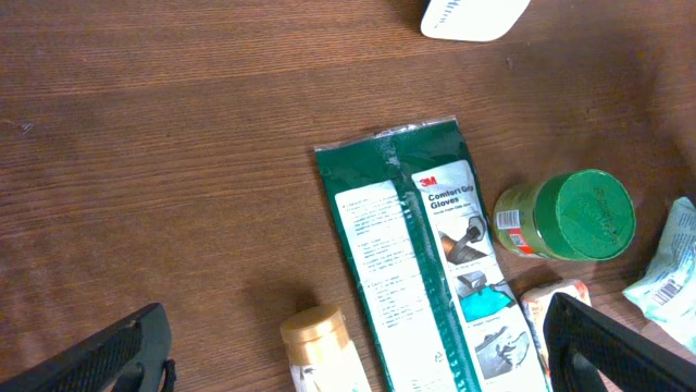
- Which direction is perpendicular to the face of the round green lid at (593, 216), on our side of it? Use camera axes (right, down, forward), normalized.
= x=0.16, y=-0.13, z=-0.98
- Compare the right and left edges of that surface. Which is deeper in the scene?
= Right
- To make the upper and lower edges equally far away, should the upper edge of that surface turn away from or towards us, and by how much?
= Turn it towards us by 7°
